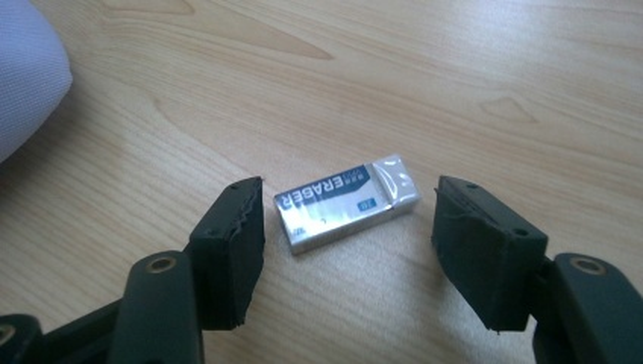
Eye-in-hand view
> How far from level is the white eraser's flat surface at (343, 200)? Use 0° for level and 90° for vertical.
0 deg
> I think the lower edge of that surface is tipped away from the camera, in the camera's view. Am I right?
no
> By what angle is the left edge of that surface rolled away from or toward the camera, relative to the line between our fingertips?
away from the camera by 1 deg
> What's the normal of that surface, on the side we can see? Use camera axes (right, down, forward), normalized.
(-0.01, -0.41, -0.91)
